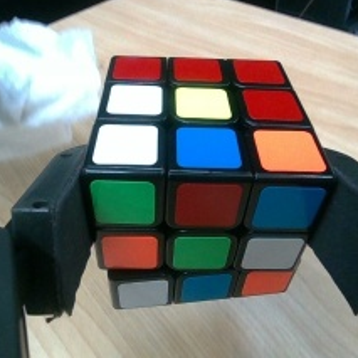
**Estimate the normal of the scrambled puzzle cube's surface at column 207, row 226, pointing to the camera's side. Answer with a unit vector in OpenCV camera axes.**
x=0.05, y=0.69, z=-0.73

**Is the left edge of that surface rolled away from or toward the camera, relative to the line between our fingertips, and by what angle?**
1 degree toward

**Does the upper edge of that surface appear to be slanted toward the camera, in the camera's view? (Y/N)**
Y

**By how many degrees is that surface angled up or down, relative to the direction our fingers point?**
23 degrees down

